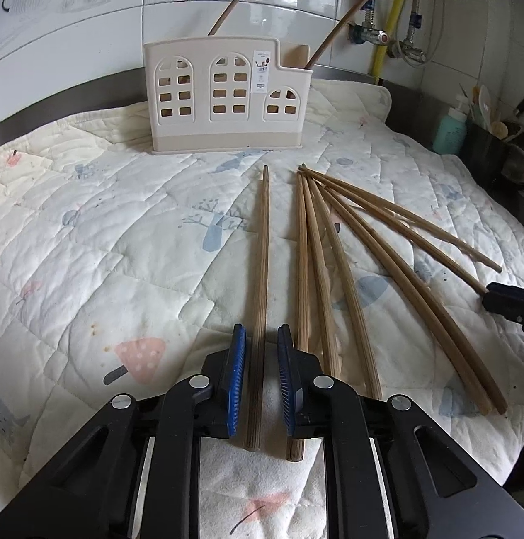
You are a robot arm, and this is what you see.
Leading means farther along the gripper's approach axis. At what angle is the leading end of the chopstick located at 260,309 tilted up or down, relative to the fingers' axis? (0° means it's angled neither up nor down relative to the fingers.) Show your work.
Ends: upper 267,165; lower 252,451
Axis, lower to upper (right, down, forward): (0.04, -0.75, 0.66)
Fingers: (-0.01, -0.27, 0.96)
Result: Up by 33 degrees.
